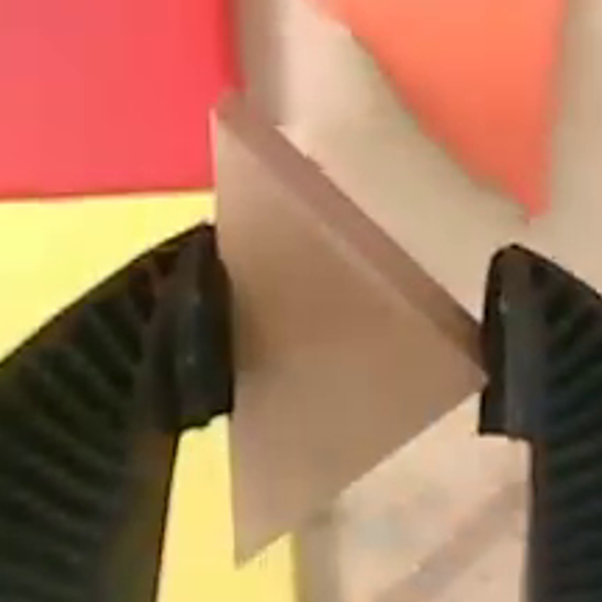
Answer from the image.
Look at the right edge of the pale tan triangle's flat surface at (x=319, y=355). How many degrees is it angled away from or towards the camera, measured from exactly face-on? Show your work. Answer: Normal (right, down, forward): x=-0.31, y=0.47, z=-0.83
Result: Towards by 20 deg
